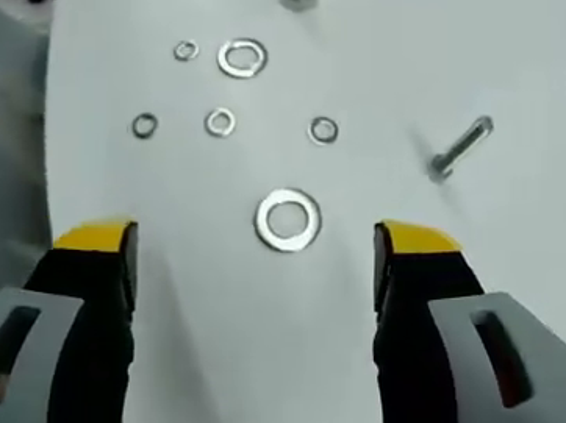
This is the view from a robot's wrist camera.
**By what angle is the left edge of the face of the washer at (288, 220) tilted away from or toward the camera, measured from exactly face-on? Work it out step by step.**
Normal (right, down, forward): [0.04, -0.24, -0.97]
Result: 3° toward

